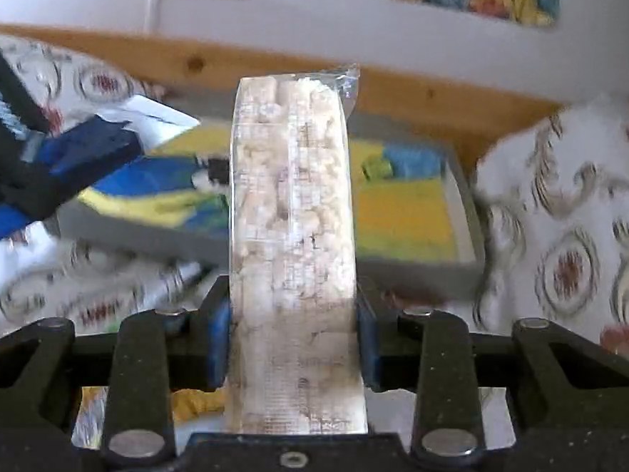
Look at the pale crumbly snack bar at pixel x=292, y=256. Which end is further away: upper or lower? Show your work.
Ends: upper x=294, y=77; lower x=291, y=434
Axis, lower to upper (right, down, forward): [-0.01, -0.91, 0.41]
Result: Upper.
